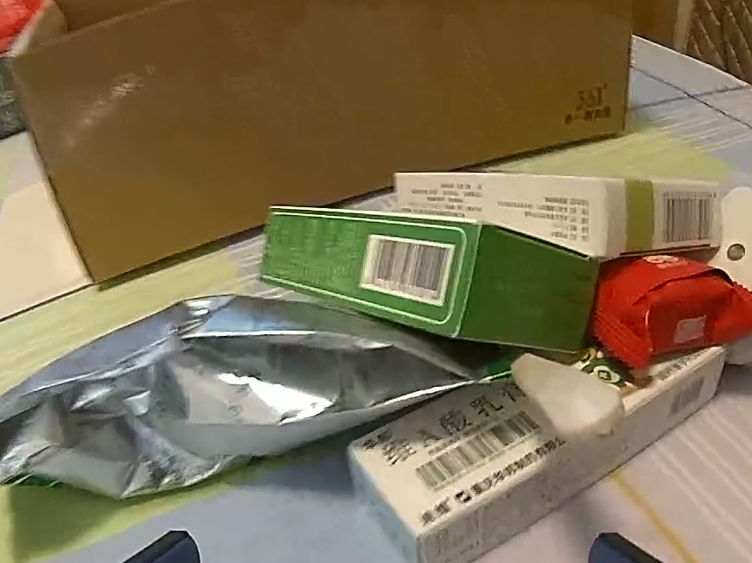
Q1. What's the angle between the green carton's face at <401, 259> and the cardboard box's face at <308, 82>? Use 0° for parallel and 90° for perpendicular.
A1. 85 degrees

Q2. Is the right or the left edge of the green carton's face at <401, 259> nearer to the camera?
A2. right

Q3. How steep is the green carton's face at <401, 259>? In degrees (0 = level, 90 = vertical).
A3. 56 degrees

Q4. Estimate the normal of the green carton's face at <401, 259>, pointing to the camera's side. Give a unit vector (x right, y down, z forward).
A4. x=-0.79, y=-0.15, z=-0.60

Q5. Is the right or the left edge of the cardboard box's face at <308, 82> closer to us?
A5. left

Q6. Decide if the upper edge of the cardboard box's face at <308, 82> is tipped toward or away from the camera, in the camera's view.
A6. toward

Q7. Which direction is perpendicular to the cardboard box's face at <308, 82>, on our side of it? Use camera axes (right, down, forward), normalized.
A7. x=0.37, y=0.54, z=-0.75

